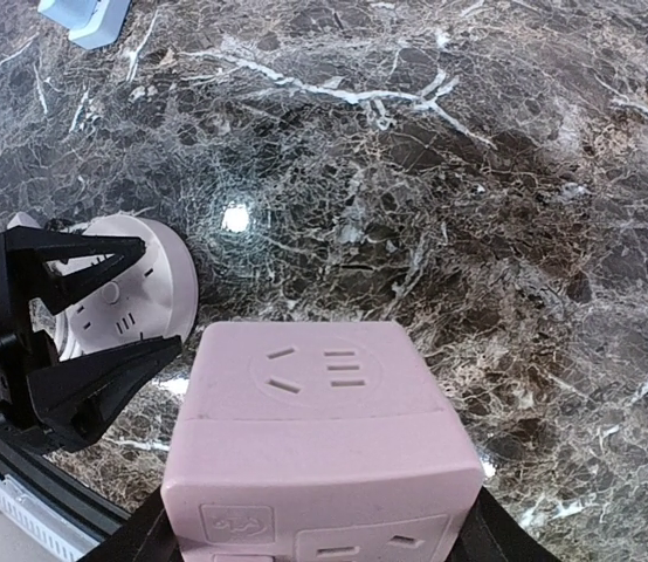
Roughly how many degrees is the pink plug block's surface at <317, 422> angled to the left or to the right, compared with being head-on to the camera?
right by 4°
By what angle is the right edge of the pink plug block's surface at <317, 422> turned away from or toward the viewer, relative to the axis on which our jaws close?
away by 3°
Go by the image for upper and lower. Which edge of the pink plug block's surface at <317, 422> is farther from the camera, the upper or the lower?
upper
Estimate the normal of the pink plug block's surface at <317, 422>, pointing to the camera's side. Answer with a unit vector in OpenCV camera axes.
(0.05, -0.91, -0.40)
